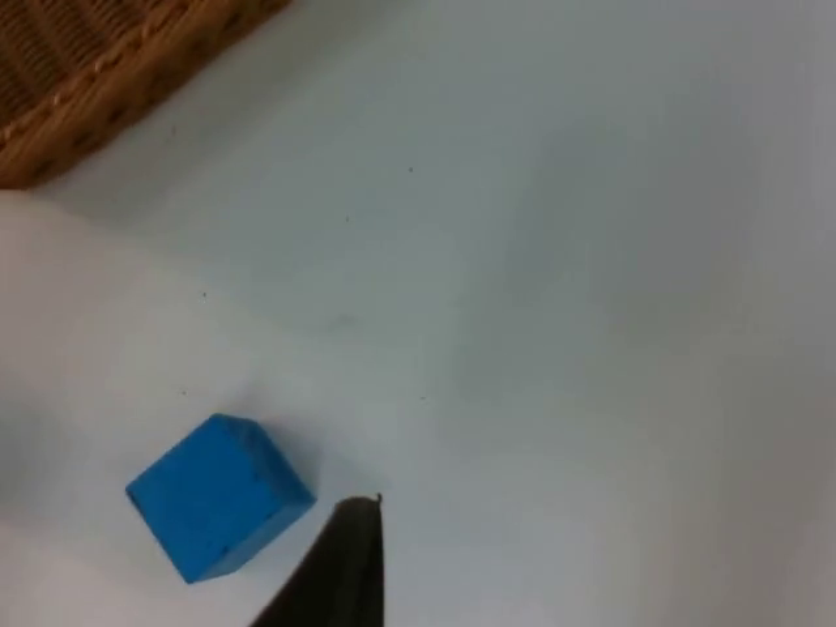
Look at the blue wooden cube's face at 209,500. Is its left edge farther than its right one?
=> Yes
